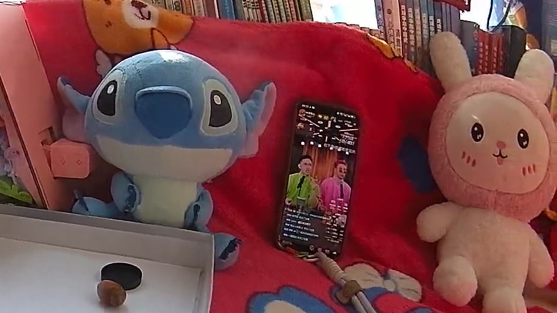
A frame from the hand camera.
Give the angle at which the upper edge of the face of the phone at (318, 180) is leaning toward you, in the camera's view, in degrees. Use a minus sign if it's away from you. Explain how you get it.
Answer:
Normal (right, down, forward): x=0.09, y=-0.15, z=-0.99
Result: -5
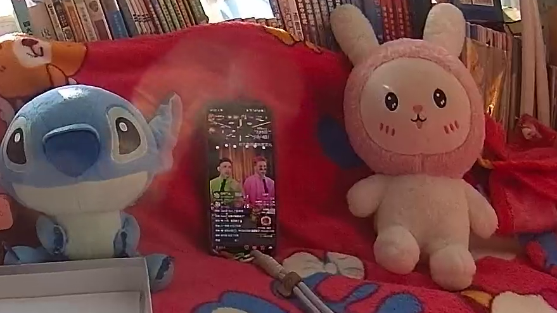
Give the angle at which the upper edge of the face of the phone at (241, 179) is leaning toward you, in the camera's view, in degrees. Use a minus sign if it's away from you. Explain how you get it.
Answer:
Normal (right, down, forward): x=0.22, y=-0.14, z=-0.97
Result: -6
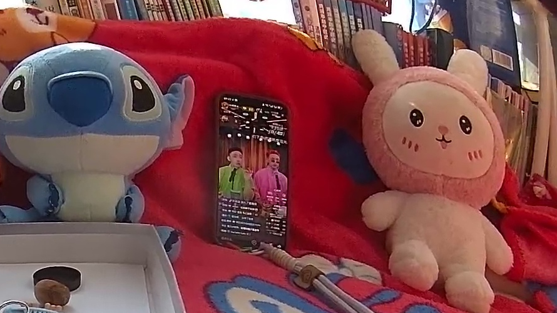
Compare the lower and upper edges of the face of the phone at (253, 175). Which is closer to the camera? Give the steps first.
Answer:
Normal (right, down, forward): x=0.29, y=-0.24, z=-0.92
Result: Lower.
